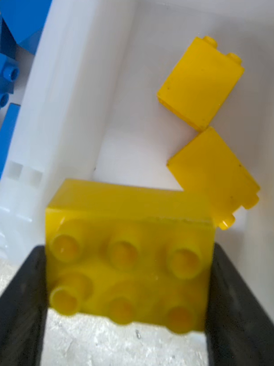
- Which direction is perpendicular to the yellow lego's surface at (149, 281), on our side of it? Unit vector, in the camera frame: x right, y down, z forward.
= (-0.05, 0.38, -0.92)
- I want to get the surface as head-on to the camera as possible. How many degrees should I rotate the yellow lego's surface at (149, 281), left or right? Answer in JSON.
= {"turn": "right", "degrees": 1}
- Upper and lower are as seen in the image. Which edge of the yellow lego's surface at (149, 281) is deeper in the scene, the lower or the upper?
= lower
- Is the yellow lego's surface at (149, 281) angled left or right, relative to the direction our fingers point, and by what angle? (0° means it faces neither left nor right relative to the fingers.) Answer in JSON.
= {"direction": "left", "degrees": 6}
